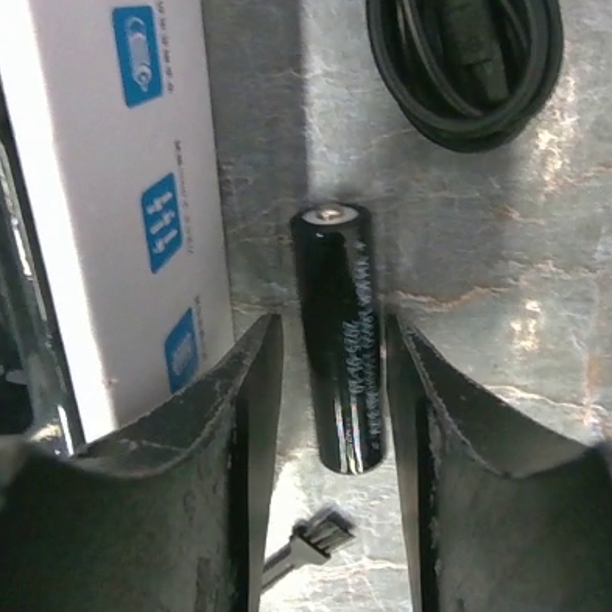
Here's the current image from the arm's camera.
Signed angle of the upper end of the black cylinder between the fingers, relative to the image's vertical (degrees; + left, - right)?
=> 6
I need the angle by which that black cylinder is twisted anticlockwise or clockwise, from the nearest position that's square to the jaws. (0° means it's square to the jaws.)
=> Anticlockwise by 5°
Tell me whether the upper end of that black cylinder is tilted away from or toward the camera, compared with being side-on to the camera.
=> Toward the camera
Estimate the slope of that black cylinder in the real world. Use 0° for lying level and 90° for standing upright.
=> 0°
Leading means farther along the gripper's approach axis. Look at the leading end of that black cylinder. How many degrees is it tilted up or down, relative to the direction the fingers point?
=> Up by 63°
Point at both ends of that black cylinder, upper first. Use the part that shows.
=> (329, 202) and (355, 474)
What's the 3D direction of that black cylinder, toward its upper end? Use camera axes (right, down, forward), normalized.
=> x=-0.11, y=-0.88, z=-0.47
